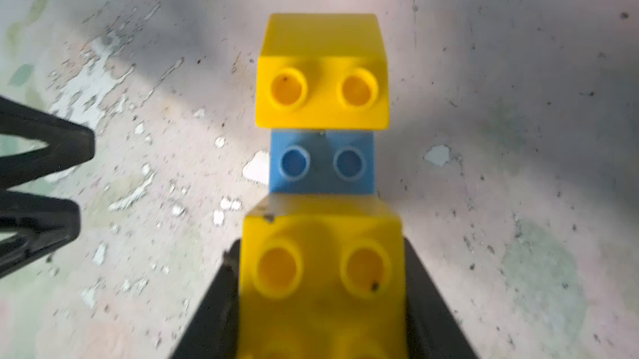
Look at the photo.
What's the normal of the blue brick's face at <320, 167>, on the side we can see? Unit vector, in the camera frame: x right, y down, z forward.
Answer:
[0.01, 0.24, -0.97]
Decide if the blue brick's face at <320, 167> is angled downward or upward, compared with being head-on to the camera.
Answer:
downward
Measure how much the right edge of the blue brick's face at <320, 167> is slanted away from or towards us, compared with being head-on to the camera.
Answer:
away from us by 1 degree
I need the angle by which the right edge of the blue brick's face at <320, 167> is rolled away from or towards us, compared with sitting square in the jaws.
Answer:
0 degrees
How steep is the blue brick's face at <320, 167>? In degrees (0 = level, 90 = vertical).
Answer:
20 degrees
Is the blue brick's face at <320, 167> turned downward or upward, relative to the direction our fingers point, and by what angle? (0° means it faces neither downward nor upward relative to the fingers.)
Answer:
upward by 32 degrees
